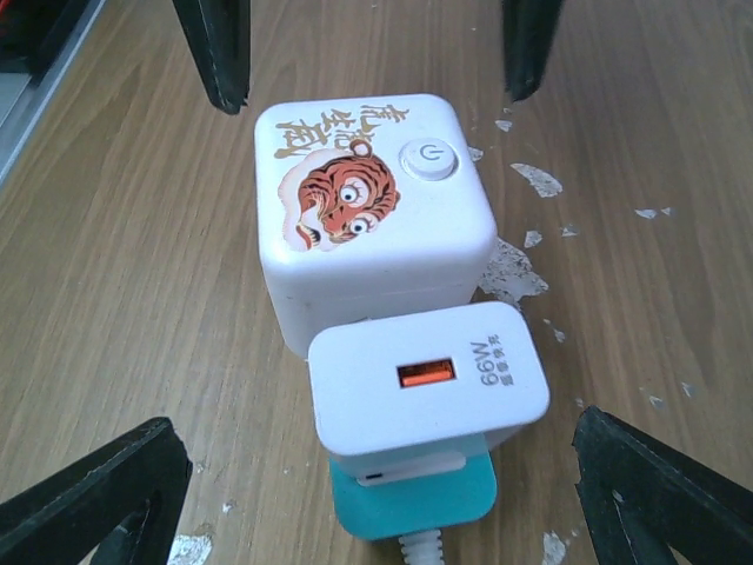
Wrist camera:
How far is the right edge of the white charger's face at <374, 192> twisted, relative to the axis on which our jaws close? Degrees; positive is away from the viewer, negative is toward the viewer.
4
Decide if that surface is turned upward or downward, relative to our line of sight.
Up.
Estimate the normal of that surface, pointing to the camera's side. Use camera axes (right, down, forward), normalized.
(0.05, -0.49, -0.87)
